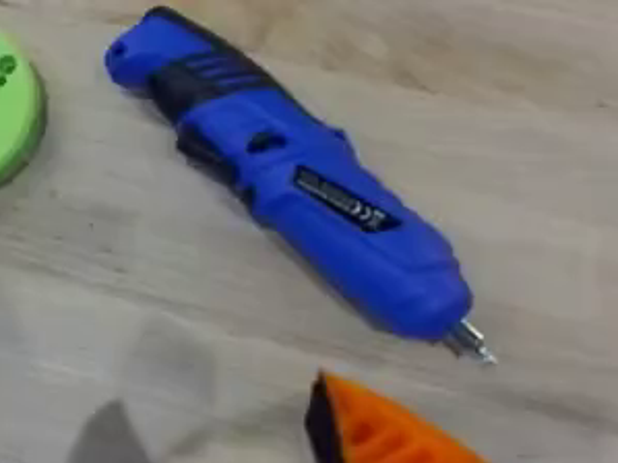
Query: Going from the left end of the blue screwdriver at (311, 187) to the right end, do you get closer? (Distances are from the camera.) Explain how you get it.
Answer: Ends: right (490, 364); left (135, 14)
Axis, left to right (right, down, forward): [0.69, 0.71, -0.15]
Result: Yes
